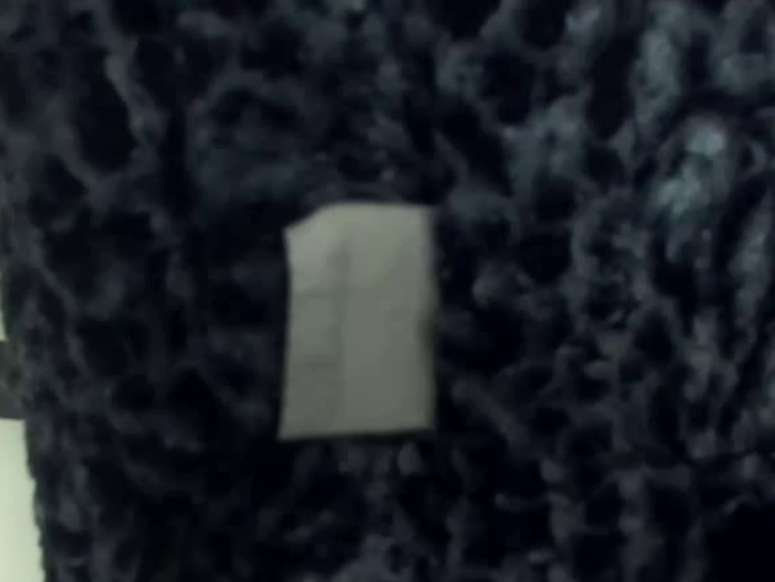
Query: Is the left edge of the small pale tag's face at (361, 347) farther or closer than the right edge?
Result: closer
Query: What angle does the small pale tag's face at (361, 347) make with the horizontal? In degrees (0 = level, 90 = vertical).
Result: 10°
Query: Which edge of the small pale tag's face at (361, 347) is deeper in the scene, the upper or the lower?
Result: lower
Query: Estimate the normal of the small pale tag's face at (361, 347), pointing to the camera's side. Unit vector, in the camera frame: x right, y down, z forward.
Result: x=0.31, y=0.24, z=-0.92
